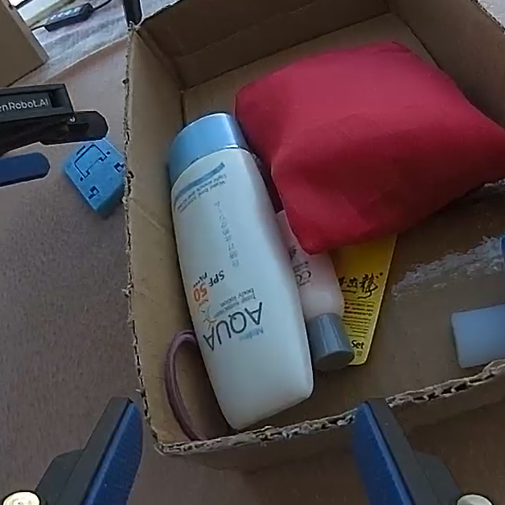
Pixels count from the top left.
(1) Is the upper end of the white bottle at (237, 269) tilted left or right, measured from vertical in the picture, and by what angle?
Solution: Left by 13 deg.
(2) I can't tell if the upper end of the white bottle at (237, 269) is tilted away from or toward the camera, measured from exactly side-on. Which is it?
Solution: Away from the camera.
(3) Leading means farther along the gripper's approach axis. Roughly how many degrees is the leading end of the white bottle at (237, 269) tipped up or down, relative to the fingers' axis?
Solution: Up by 45 deg.
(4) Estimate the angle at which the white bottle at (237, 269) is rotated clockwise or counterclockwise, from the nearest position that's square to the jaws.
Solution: Counterclockwise by 16 deg.
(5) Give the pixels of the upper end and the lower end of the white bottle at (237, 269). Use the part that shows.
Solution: (202, 116) and (273, 421)
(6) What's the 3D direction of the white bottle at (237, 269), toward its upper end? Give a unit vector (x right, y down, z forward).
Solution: x=-0.21, y=-0.82, z=0.54
